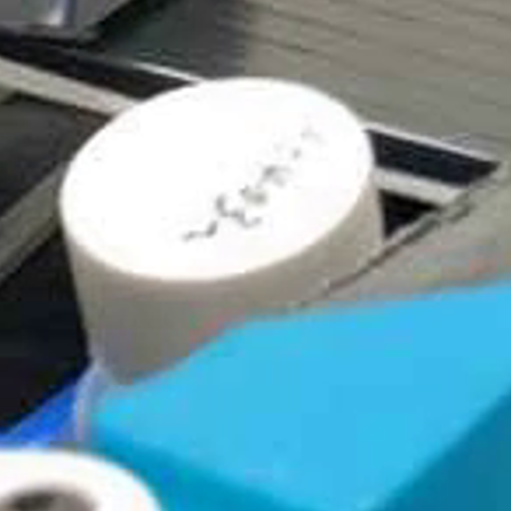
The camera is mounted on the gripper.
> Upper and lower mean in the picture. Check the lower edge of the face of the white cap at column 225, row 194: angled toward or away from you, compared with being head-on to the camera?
Toward
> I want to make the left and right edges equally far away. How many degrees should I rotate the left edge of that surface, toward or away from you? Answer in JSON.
{"turn": "toward", "degrees": 6}
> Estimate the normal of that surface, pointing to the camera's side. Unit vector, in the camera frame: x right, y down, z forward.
(-0.06, -0.73, -0.68)
